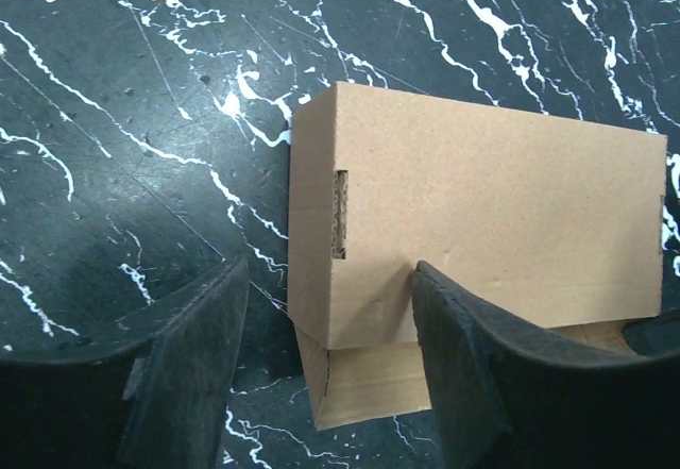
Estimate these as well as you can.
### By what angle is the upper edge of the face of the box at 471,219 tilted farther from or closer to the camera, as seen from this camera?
closer to the camera by 2°

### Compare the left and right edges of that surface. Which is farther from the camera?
the right edge

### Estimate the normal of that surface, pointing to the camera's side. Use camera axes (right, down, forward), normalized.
x=0.39, y=0.06, z=-0.92

